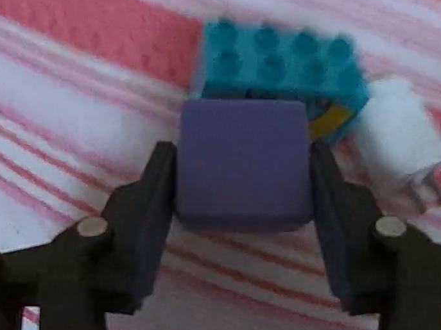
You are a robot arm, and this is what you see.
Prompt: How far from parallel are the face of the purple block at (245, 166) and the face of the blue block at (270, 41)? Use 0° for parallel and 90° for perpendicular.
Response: 12 degrees

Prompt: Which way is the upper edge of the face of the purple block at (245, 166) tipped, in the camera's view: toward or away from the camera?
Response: away

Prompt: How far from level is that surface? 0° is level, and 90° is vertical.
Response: 14 degrees

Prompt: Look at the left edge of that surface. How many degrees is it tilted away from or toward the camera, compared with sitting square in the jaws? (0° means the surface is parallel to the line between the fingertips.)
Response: 2 degrees toward

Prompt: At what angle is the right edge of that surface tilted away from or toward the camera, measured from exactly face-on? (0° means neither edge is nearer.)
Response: 4 degrees away

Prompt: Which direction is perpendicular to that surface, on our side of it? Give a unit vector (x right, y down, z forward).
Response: x=0.00, y=-0.27, z=-0.96

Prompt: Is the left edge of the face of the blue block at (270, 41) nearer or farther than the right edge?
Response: nearer

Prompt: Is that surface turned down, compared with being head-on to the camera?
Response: no

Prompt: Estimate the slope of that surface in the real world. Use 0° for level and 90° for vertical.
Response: 7 degrees

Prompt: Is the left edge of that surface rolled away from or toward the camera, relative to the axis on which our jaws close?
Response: toward

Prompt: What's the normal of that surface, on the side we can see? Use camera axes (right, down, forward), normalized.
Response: x=0.19, y=-0.36, z=-0.91

